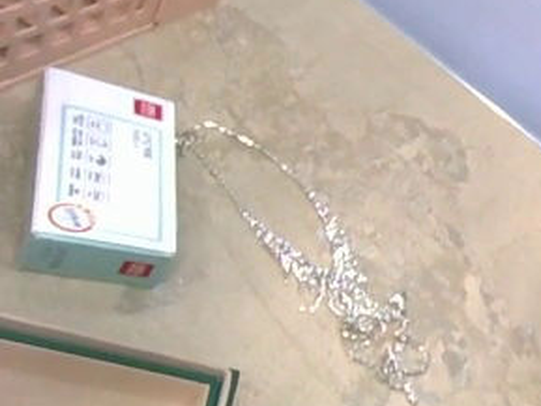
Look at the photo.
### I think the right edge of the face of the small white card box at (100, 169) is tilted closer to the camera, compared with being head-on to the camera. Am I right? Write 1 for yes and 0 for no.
0

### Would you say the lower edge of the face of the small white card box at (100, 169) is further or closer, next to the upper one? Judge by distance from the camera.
closer

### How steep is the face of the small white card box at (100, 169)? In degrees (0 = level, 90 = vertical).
2°

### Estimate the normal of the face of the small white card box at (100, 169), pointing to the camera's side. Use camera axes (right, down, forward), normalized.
[0.35, -0.60, -0.72]

